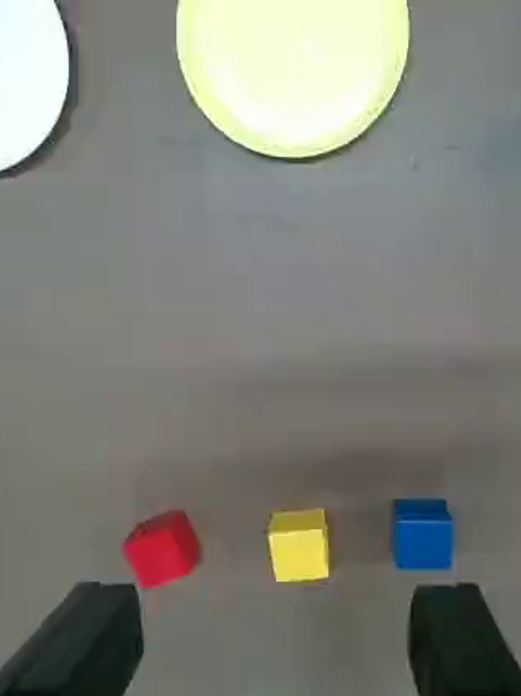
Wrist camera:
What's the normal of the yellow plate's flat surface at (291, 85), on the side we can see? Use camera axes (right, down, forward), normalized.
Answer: x=-0.13, y=0.12, z=-0.98
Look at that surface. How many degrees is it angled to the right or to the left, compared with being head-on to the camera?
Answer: 5 degrees to the left
